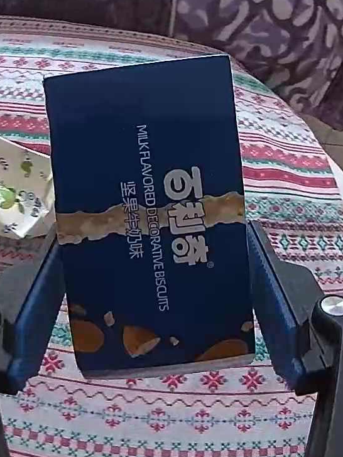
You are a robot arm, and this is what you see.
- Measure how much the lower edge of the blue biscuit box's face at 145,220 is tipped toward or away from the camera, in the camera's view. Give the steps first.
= Normal (right, down, forward): x=0.02, y=0.15, z=-0.99
Result: Away by 8 degrees.
